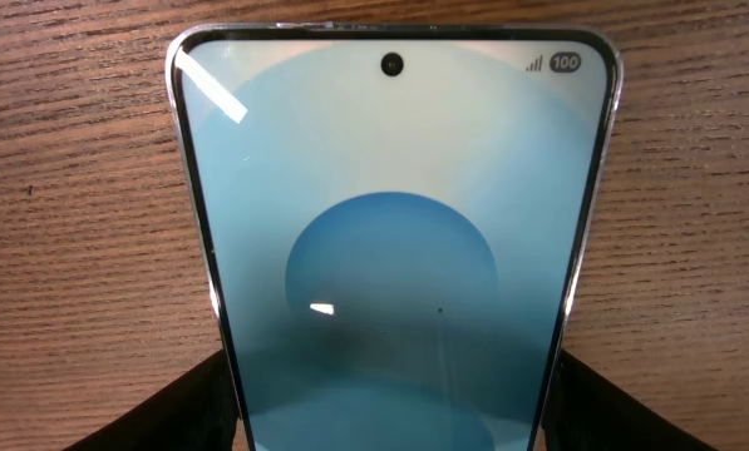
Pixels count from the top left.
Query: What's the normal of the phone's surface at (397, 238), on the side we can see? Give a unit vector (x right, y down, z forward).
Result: (-0.04, 0.40, -0.91)
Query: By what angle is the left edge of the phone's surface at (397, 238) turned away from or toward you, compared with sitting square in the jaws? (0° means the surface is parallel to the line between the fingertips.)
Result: 0°
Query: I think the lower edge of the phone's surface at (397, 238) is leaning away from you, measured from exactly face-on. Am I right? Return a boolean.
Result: true
